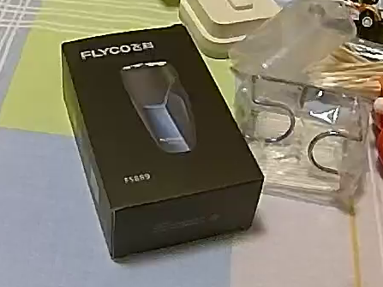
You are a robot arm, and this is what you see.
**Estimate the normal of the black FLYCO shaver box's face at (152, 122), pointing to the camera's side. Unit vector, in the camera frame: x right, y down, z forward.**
(0.11, -0.65, -0.75)

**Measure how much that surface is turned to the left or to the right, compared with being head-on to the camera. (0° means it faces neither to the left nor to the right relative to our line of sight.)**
Right by 5°.

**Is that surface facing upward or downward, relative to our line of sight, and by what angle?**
Up by 42°.

